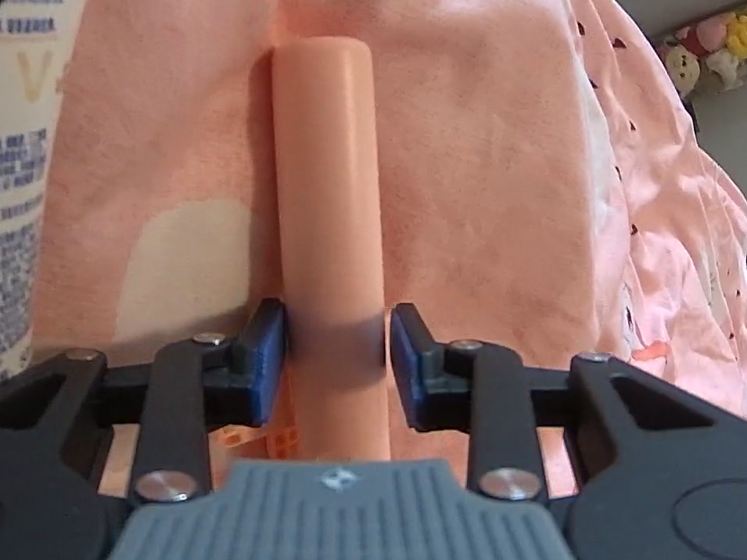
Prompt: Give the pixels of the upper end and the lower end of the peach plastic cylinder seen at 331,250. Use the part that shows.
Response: 325,37 and 339,462

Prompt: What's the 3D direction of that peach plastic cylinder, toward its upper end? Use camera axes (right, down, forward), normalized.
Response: (-0.02, -0.97, -0.25)

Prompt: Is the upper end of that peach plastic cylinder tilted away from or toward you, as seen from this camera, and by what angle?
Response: 13° toward me

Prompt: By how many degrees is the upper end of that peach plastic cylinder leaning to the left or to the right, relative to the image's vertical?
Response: 2° to the left

